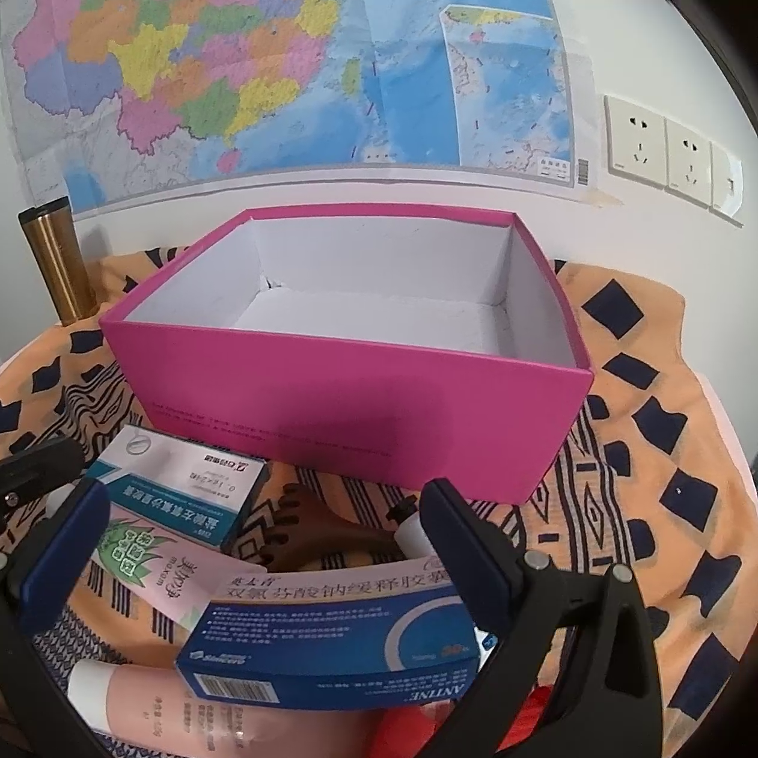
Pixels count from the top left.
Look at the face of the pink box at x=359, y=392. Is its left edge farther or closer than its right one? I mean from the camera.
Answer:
Farther
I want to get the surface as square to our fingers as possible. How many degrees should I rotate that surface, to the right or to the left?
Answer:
Turn it right by 28 degrees
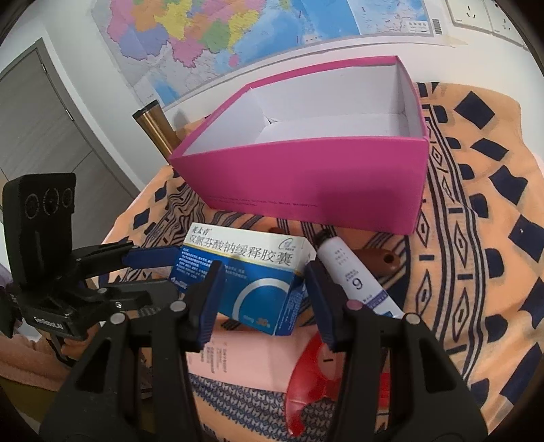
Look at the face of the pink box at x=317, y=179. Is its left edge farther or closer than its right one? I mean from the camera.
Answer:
Farther
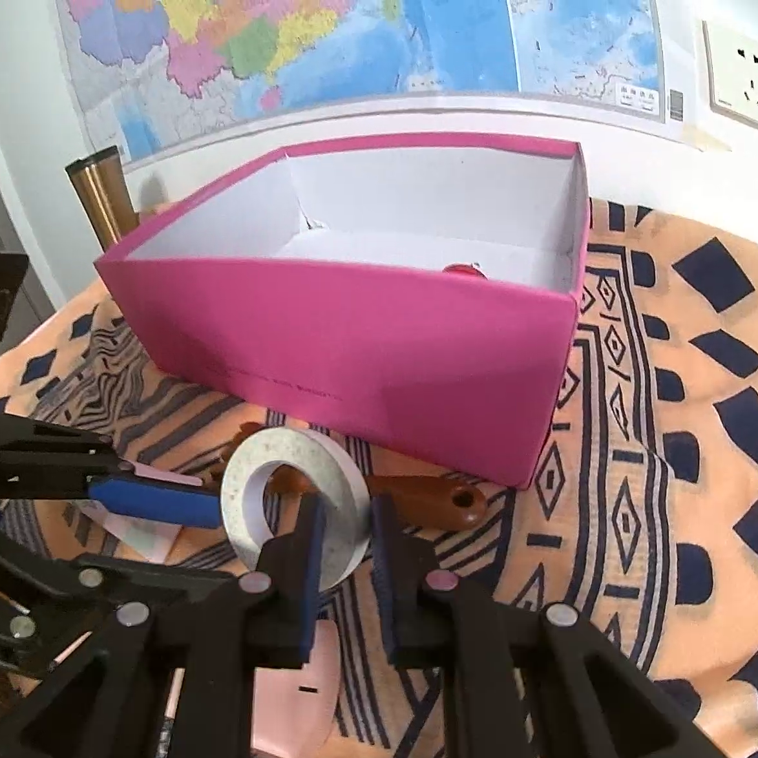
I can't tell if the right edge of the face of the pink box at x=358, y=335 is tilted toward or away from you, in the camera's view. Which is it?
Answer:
Toward
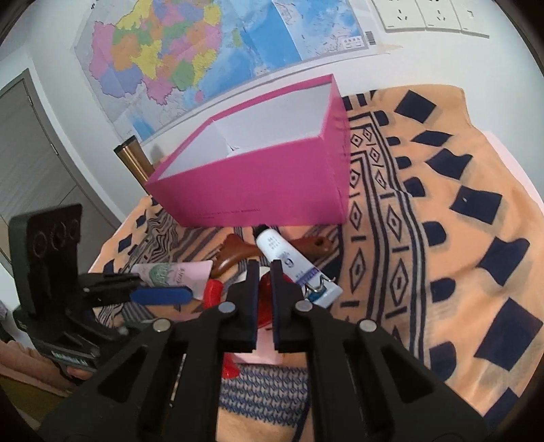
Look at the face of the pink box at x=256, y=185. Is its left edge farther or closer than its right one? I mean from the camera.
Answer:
Farther
